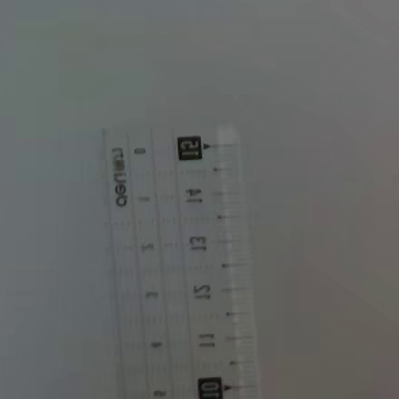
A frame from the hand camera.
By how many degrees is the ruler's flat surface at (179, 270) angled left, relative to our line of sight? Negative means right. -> 35
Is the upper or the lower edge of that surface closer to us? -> Upper
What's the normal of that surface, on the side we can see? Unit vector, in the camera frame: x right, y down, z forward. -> (-0.54, 0.15, -0.83)
